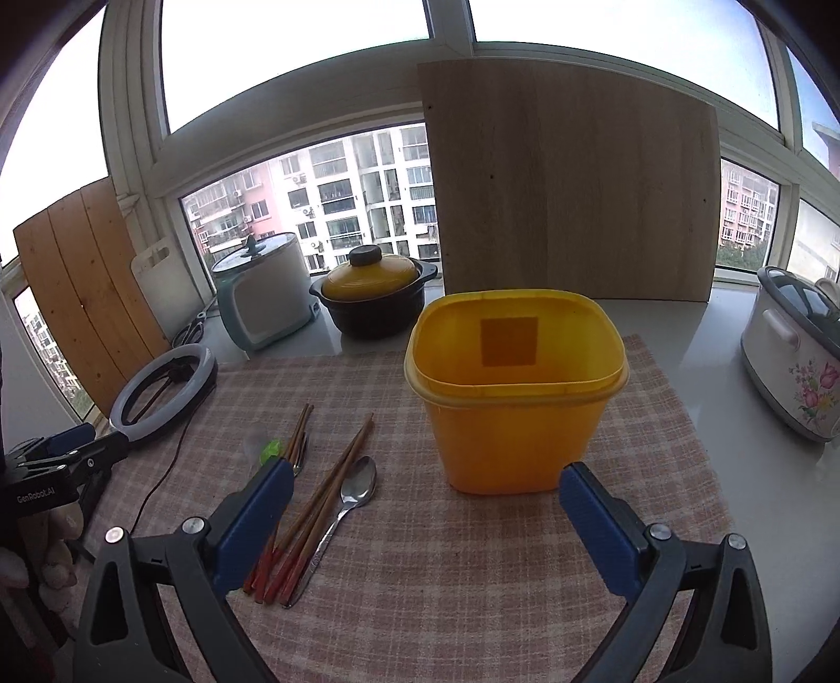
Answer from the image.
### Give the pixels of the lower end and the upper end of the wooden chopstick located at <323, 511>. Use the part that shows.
<278, 608> and <372, 414>

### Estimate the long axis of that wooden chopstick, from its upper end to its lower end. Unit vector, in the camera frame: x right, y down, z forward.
x=-0.30, y=0.61, z=-0.73

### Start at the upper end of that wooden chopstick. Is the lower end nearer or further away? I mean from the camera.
nearer

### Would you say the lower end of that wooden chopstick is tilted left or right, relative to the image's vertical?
left

